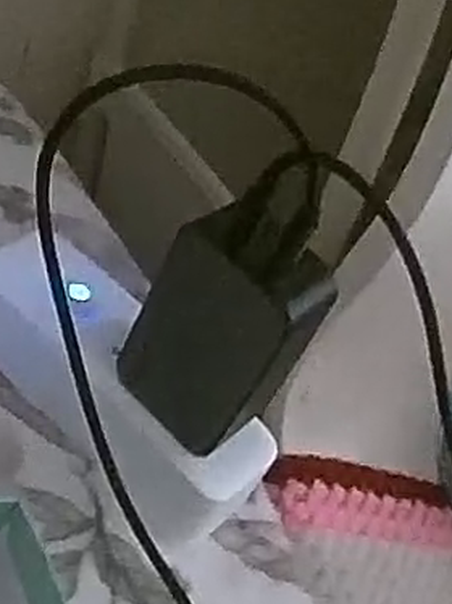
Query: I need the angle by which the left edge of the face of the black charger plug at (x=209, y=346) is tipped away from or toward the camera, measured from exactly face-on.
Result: Away from the camera by 33°
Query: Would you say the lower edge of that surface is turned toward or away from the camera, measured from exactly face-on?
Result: Away from the camera
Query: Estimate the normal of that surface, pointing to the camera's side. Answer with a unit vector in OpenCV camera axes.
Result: (-0.48, 0.34, -0.81)
